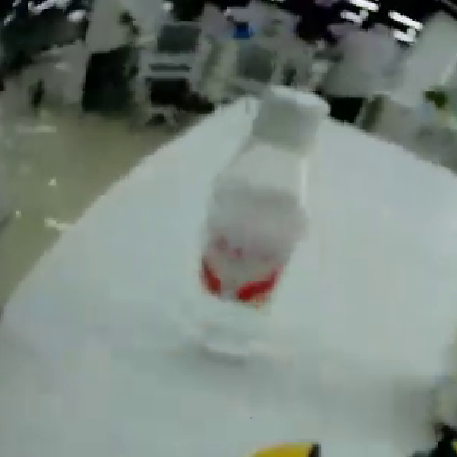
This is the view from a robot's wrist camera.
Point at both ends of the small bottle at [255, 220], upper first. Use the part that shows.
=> [299, 91] and [229, 354]
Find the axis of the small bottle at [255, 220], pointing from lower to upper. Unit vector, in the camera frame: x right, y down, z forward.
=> x=0.16, y=-0.87, z=-0.46
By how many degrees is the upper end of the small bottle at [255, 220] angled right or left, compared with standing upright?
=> Left by 1 deg
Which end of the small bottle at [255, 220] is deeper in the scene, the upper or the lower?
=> Lower
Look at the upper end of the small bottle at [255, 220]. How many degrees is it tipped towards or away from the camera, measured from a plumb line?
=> Away by 7 deg
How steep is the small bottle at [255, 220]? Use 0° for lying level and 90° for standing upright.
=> 82 deg
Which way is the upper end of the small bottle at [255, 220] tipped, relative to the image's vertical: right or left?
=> Right
